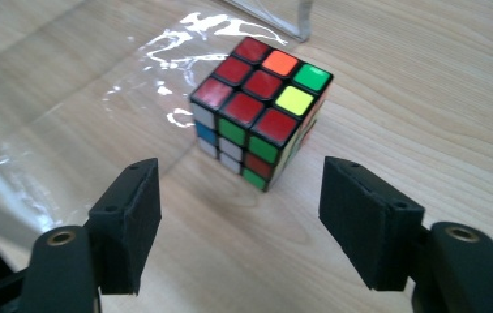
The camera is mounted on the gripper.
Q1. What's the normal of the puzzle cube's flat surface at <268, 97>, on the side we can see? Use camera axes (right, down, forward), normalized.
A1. (0.05, -0.42, -0.91)

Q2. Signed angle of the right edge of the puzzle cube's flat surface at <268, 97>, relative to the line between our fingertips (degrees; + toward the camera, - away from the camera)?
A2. 3

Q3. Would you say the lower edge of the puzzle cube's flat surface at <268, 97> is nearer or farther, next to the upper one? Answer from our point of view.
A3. Nearer

